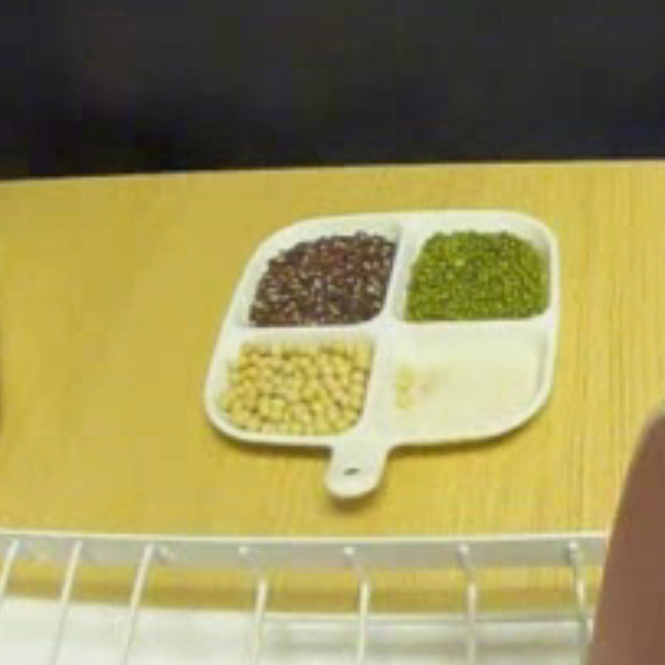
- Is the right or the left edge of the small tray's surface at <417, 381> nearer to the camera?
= the right edge
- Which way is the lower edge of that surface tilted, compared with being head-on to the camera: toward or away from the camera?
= toward the camera
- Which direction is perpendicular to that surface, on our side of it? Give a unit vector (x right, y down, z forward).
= [-0.18, -0.70, -0.69]
